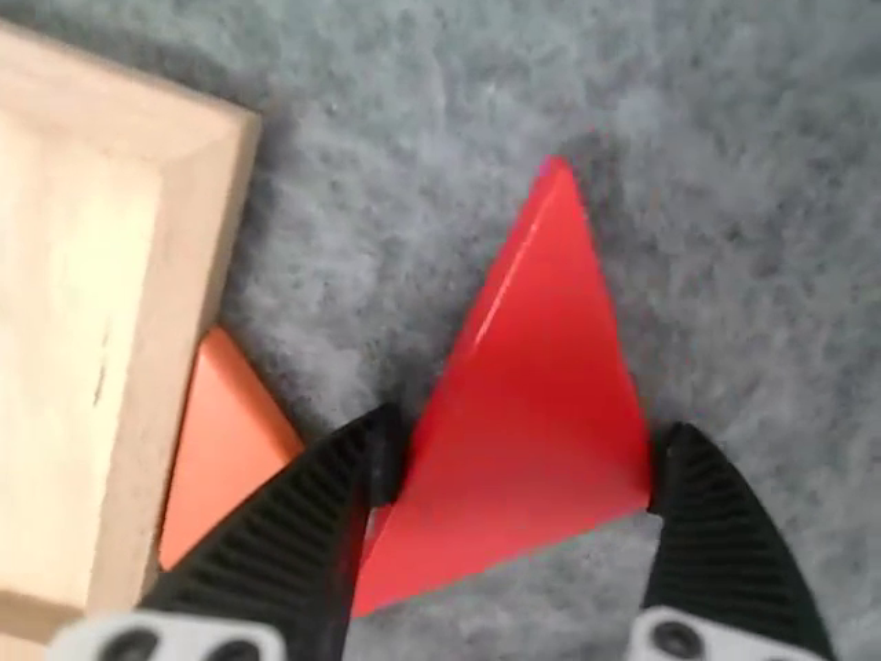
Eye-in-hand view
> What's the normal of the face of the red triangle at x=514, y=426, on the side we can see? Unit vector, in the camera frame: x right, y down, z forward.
x=0.05, y=0.46, z=-0.89
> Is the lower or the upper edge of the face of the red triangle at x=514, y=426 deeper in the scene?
Lower.
